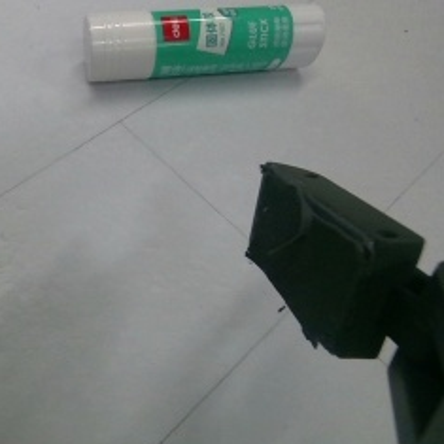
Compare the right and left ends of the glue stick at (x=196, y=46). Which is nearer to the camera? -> The left end.
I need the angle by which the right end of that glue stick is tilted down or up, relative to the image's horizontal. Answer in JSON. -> {"direction": "up", "degrees": 2}
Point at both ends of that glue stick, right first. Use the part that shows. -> (x=323, y=40) and (x=85, y=50)
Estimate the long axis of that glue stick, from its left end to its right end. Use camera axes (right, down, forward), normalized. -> [0.93, -0.07, 0.36]
